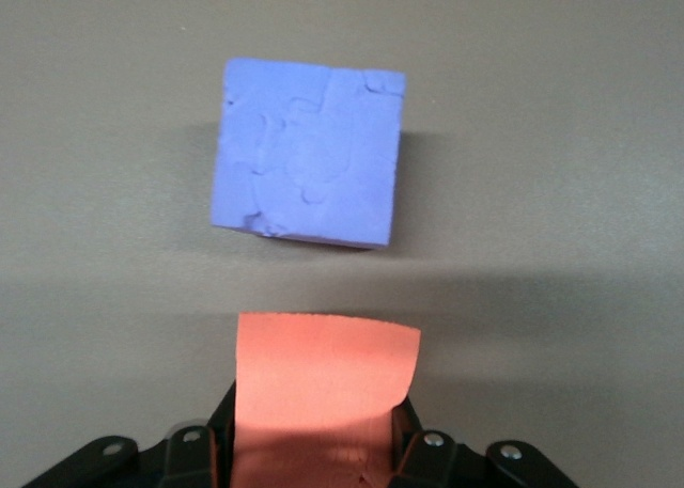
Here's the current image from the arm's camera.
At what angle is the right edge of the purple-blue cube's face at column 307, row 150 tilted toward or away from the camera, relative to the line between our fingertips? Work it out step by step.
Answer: Normal (right, down, forward): (-0.03, -0.03, -1.00)
Line between the fingertips: (1.00, -0.02, -0.01)
Result: 1° toward the camera
